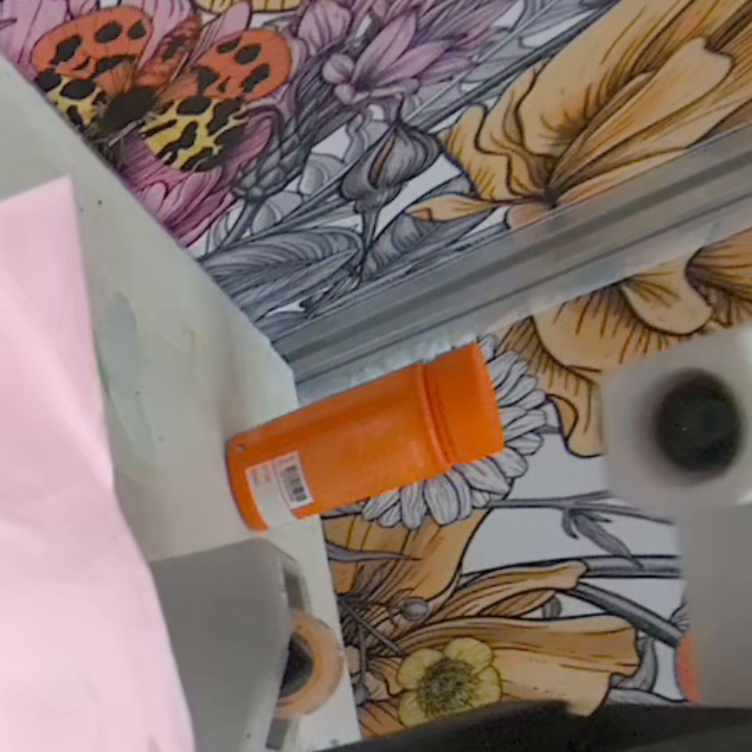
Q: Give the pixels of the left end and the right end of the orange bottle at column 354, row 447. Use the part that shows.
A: column 232, row 492 and column 495, row 394
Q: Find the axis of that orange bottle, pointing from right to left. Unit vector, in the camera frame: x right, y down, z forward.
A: (-0.94, 0.32, 0.12)
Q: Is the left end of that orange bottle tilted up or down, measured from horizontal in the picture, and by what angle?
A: 20 deg down
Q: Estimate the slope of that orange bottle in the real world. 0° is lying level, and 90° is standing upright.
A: 89 deg
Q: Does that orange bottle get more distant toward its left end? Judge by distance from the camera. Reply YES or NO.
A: YES
